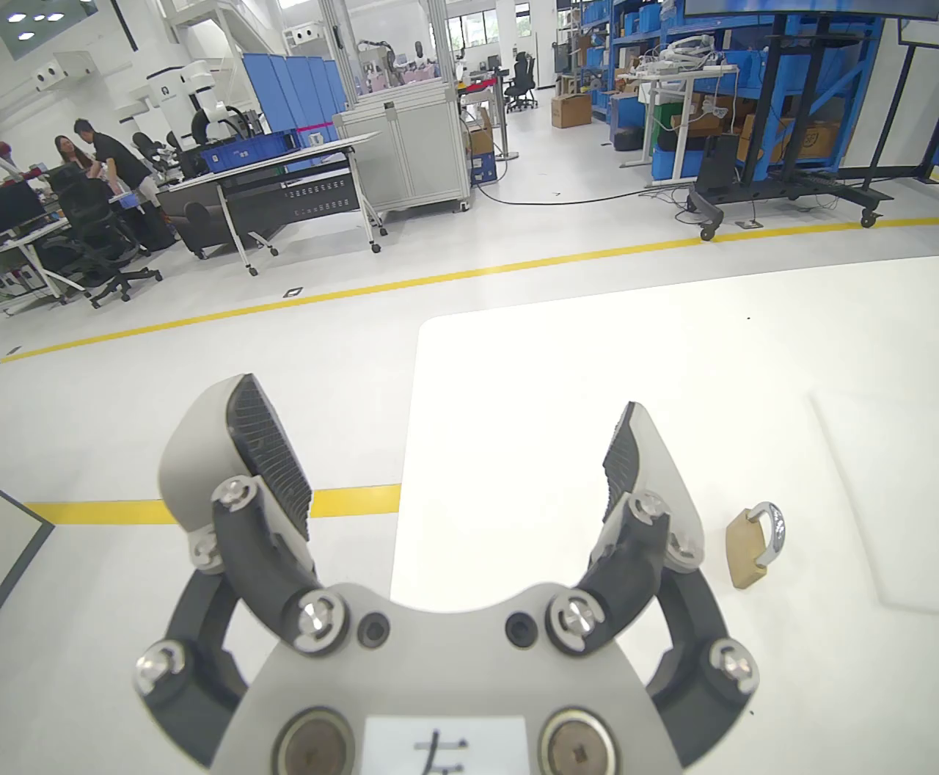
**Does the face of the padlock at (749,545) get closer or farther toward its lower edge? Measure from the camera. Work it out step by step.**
Normal (right, down, forward): (-0.97, -0.16, 0.21)
Result: closer

